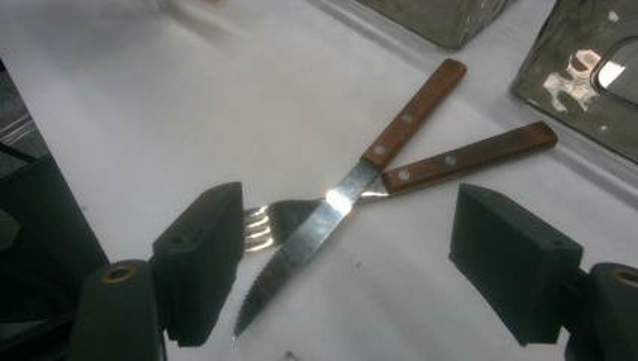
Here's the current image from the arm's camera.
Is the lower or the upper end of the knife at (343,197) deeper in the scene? upper
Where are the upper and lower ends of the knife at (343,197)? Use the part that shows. (458,60) and (228,331)
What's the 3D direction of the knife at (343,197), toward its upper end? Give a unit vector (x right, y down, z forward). x=0.64, y=-0.71, z=0.29
